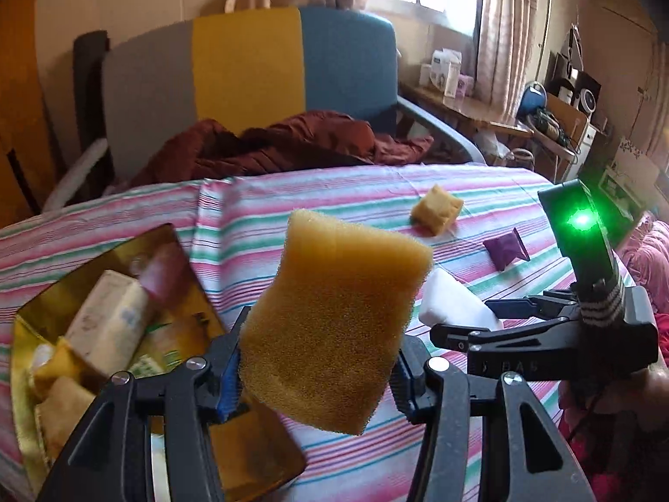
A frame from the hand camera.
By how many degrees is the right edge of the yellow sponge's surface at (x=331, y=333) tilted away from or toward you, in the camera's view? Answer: 2 deg toward me
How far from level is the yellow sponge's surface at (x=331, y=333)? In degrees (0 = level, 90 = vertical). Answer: 33 deg
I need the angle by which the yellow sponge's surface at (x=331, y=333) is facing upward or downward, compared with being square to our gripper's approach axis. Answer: 29 deg upward
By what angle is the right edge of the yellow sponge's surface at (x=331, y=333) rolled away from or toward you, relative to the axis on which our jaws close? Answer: 6 deg toward me
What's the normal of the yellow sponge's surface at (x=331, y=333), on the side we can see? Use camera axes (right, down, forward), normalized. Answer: [-0.02, -0.20, -0.98]
